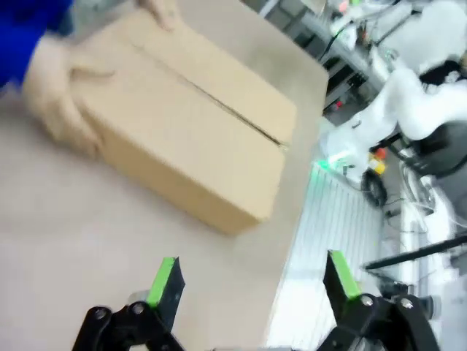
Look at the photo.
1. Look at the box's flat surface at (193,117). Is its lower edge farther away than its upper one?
no
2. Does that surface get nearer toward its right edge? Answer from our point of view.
no
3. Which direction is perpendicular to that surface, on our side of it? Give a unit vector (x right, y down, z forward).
x=0.46, y=-0.36, z=-0.81
